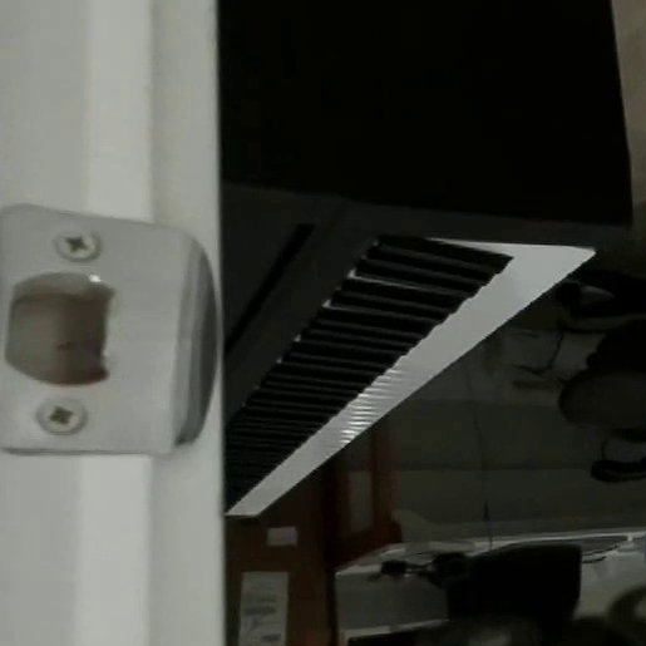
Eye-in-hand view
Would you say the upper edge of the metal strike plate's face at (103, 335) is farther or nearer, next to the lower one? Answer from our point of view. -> Farther.
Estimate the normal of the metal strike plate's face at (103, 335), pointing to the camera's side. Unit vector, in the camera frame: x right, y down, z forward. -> (0.28, -0.30, -0.91)
